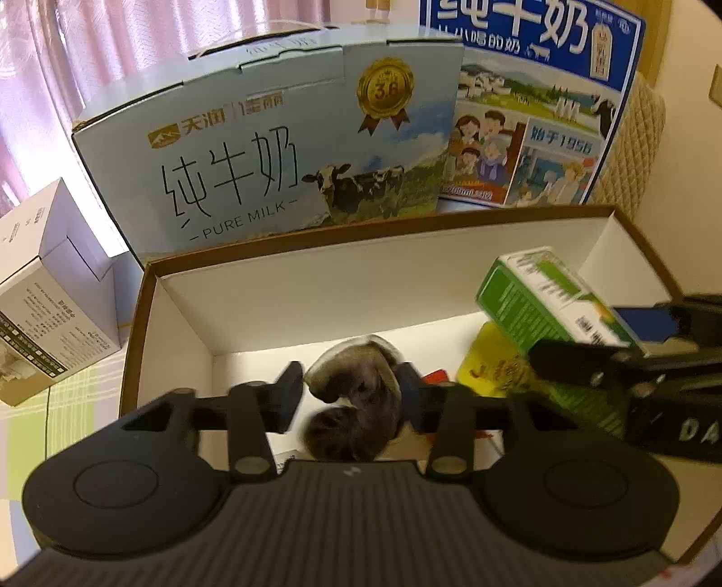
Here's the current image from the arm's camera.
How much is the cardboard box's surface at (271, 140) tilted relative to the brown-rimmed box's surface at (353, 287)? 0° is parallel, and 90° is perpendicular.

17°

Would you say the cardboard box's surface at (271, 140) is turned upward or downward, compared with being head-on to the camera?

Down

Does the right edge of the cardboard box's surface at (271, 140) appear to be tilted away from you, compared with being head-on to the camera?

Yes

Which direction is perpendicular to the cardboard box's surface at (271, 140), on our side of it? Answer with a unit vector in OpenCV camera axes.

x=0.48, y=0.70, z=-0.53

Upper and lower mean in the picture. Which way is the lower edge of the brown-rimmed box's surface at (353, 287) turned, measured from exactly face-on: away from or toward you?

Away

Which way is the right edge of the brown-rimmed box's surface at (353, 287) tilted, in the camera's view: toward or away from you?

Away

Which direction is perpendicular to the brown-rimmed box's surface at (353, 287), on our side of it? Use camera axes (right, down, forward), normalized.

x=0.20, y=0.78, z=-0.60

